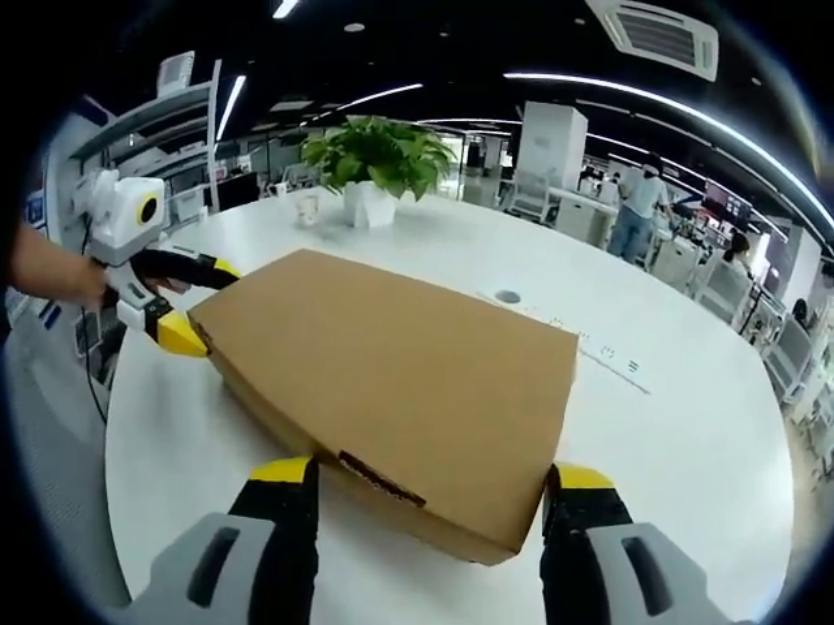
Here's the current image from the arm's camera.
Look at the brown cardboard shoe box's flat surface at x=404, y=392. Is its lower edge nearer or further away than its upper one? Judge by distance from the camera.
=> Nearer.
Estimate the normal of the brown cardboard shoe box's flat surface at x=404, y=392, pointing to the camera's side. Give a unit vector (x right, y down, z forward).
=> (0.02, -0.82, -0.57)
